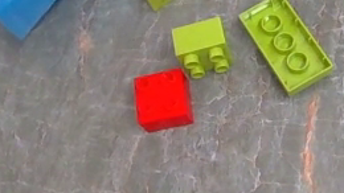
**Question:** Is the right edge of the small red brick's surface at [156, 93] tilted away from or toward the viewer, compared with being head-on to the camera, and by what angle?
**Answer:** 16 deg toward the viewer

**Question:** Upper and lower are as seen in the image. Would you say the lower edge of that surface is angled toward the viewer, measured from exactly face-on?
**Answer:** yes

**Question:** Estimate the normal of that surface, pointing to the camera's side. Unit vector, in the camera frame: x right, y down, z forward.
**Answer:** x=-0.24, y=-0.27, z=-0.93

